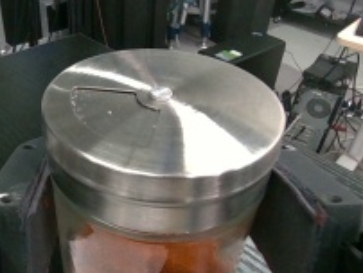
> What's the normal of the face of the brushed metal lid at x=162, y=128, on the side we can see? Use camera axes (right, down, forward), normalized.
x=0.13, y=-0.78, z=-0.61
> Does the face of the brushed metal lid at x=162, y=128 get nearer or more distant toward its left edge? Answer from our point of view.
nearer
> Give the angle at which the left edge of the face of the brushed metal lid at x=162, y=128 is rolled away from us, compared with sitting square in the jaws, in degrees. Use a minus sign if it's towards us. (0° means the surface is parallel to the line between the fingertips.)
-1
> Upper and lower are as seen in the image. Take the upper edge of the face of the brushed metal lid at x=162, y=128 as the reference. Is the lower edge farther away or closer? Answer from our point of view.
closer
